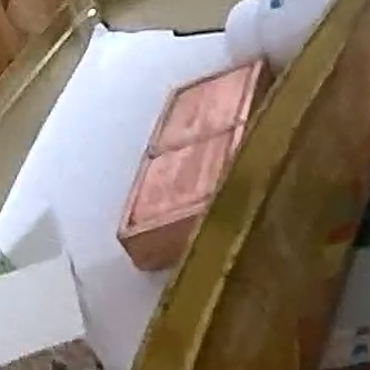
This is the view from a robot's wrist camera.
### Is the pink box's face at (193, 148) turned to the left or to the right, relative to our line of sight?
to the left

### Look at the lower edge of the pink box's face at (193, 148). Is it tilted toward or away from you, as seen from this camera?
toward me

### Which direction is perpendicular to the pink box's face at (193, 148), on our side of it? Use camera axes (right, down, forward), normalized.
[-0.50, -0.69, -0.53]

